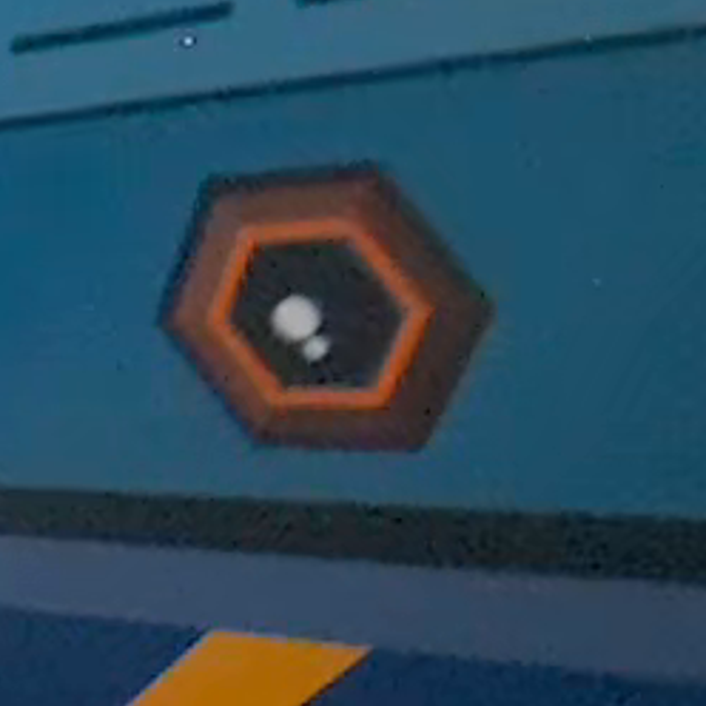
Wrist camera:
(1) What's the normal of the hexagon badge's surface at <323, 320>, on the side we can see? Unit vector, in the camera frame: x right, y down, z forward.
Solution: x=-0.59, y=0.52, z=-0.61
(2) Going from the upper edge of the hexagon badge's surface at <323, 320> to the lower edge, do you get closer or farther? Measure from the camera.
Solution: farther
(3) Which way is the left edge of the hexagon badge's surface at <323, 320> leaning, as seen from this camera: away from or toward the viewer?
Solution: away
